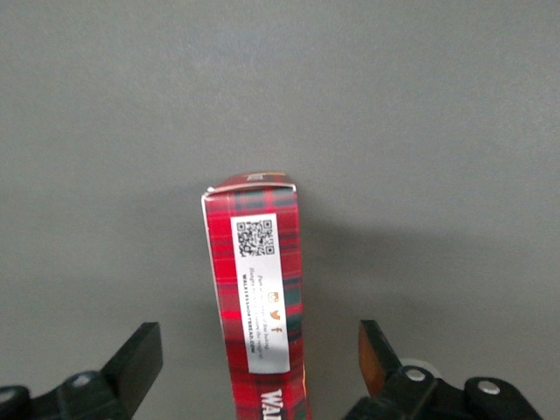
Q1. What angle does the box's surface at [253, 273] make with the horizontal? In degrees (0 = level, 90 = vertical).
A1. 3°

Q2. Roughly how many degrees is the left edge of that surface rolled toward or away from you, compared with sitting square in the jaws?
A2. 1° toward

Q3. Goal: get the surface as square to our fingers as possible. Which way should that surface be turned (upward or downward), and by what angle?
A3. turn it 1° down

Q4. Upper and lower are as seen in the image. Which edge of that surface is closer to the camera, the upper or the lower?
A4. upper

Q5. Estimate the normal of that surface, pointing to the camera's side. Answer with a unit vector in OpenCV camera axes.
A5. (0.01, 0.13, -0.99)

